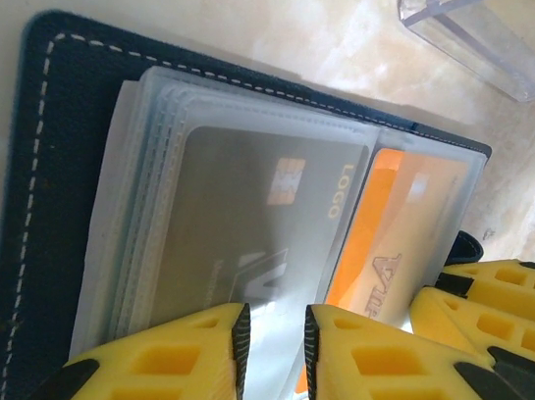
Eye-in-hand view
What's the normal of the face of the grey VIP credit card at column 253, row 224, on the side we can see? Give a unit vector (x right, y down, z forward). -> x=0.60, y=0.39, z=-0.70
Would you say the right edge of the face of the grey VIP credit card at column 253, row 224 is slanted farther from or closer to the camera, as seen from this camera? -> Farther from the camera
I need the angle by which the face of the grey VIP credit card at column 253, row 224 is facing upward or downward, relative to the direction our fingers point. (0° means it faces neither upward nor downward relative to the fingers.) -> 0 deg
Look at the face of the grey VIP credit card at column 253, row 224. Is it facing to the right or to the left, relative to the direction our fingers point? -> To the right
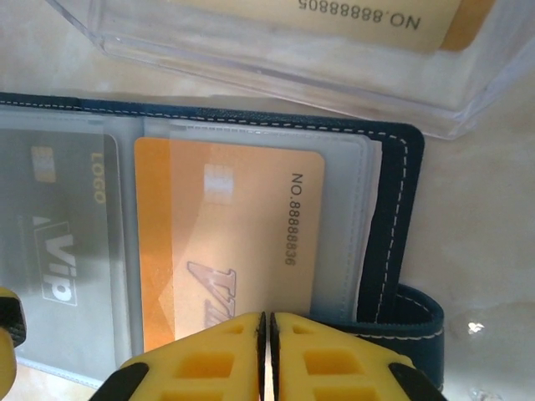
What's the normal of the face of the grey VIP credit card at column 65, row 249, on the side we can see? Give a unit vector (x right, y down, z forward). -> x=-0.25, y=0.19, z=-0.95
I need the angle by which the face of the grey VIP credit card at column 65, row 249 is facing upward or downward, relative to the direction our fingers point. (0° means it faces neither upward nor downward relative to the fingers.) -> Upward by 14 deg
